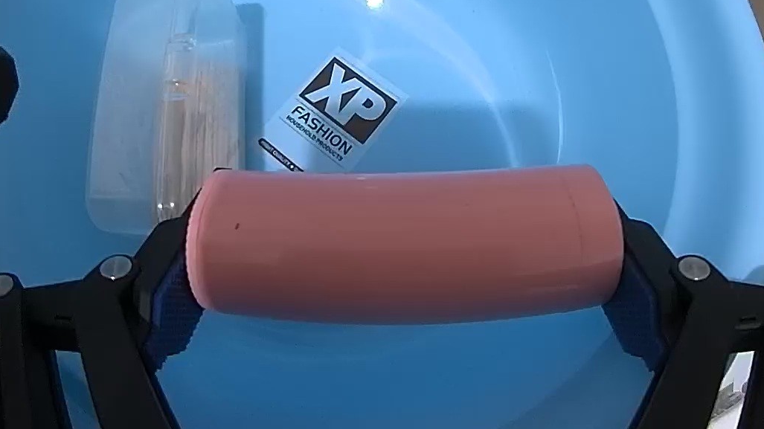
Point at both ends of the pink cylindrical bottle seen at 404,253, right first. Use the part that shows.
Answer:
621,230 and 186,244
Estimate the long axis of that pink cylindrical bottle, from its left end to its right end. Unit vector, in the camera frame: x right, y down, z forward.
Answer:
[1.00, -0.02, -0.01]
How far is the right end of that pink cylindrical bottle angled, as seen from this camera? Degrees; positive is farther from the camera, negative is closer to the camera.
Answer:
3
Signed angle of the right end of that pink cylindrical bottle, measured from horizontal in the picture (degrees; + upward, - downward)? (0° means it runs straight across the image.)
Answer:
2
